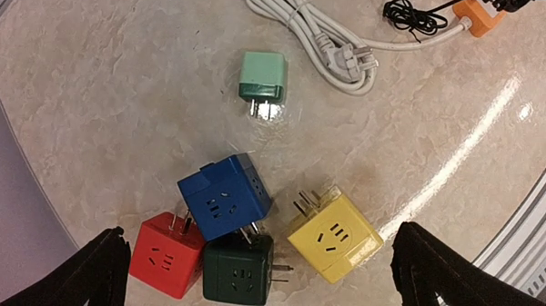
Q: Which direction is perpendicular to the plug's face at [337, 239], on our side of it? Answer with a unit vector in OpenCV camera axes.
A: [-0.10, 0.02, -0.99]
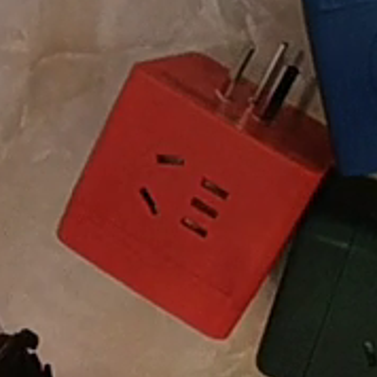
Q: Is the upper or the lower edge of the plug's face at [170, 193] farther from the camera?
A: Lower.
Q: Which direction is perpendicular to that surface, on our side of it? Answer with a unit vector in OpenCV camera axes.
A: [-0.33, 0.23, -0.92]
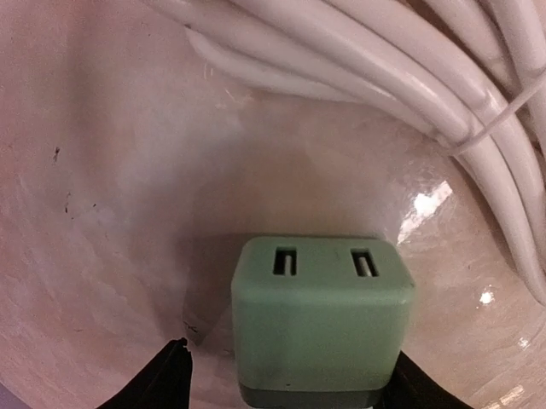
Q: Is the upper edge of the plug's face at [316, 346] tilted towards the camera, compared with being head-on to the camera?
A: Yes.
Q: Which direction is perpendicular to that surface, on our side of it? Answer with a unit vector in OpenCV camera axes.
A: [-0.07, 0.32, -0.95]
